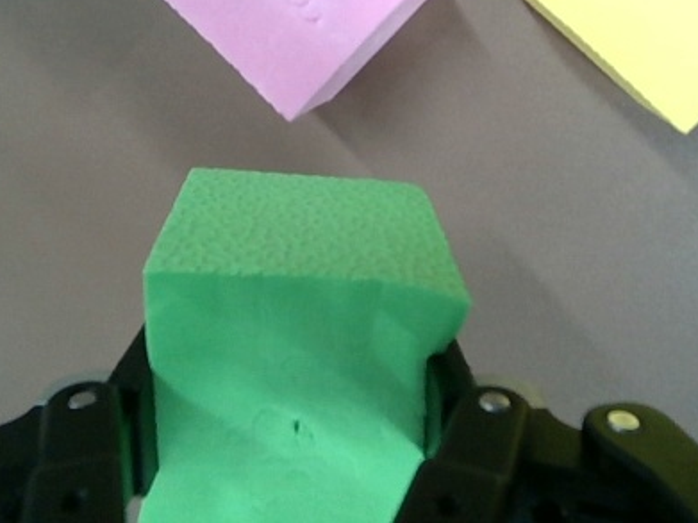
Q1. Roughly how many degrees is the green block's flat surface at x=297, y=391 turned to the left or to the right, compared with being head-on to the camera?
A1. 0 deg

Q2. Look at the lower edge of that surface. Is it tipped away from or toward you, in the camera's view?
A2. away

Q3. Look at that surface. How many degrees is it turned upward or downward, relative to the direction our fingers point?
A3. 6 deg down

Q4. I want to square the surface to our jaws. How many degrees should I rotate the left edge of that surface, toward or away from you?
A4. turn it 3 deg away from me

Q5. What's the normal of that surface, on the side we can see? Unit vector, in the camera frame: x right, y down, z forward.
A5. [0.06, 0.41, -0.91]

